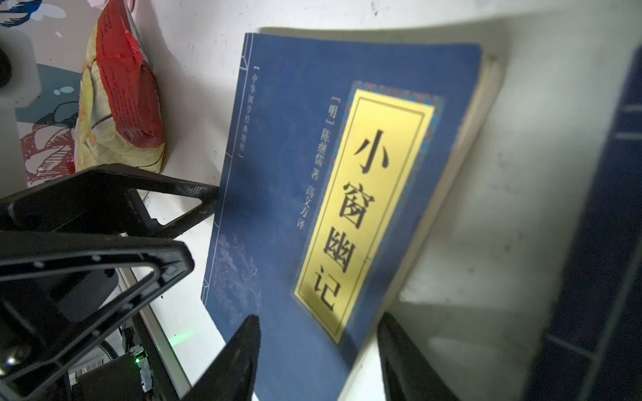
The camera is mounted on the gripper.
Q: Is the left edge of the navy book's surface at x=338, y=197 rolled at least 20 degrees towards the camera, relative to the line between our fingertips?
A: No.
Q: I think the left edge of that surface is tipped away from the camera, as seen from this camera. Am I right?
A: Yes.
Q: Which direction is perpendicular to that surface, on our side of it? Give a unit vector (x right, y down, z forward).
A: x=-0.64, y=0.07, z=-0.76
